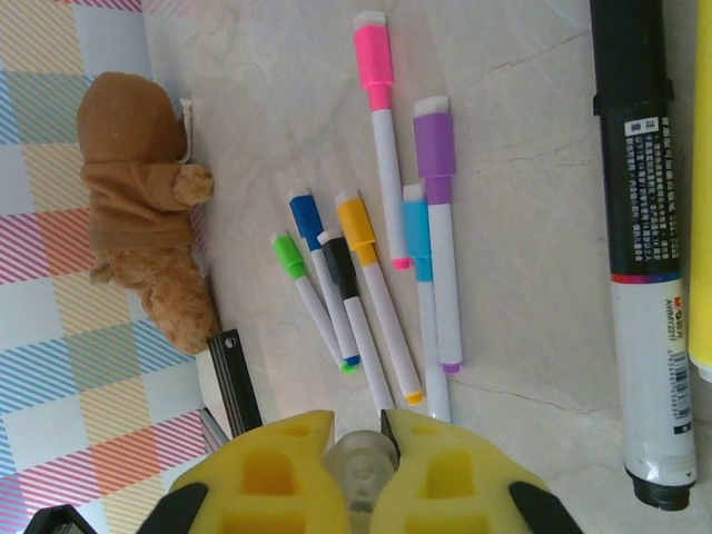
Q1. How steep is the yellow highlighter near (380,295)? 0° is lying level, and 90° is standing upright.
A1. 1°

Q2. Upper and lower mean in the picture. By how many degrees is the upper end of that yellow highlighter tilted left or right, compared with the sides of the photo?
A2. 18° left

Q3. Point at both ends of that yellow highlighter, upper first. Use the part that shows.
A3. (345,191) and (415,403)

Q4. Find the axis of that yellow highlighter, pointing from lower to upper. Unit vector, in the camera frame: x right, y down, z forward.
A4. x=-0.31, y=-0.94, z=0.12

